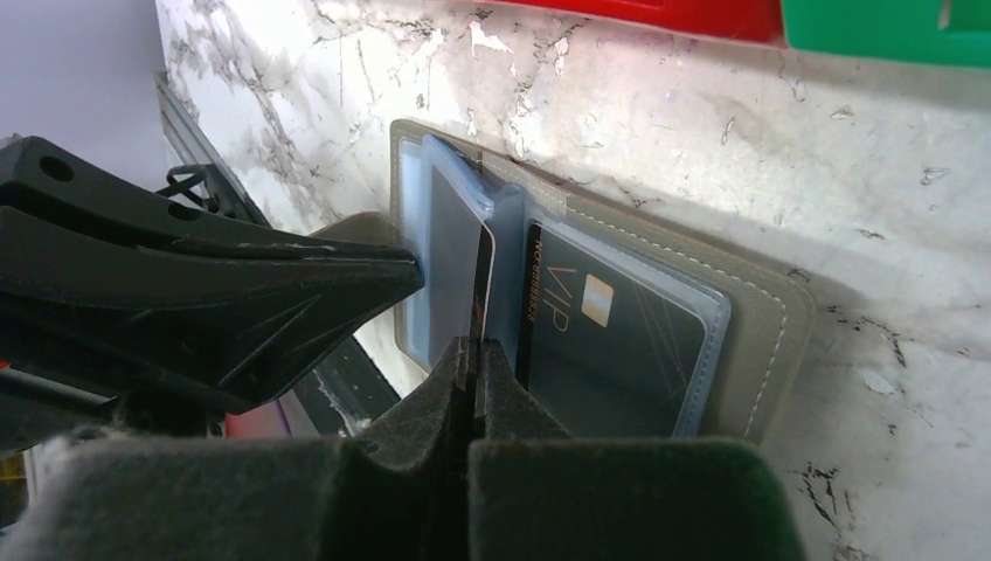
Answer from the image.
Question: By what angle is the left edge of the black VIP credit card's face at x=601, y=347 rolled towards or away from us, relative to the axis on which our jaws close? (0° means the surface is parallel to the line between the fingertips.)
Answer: away from us by 47 degrees

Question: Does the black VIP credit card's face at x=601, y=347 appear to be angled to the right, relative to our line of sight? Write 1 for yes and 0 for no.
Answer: 0

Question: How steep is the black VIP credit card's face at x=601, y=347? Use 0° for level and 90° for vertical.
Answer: 2 degrees

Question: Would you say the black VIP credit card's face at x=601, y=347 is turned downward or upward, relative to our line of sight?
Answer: downward

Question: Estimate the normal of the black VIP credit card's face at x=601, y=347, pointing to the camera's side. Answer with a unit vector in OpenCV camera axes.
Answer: [-0.74, 0.24, -0.63]

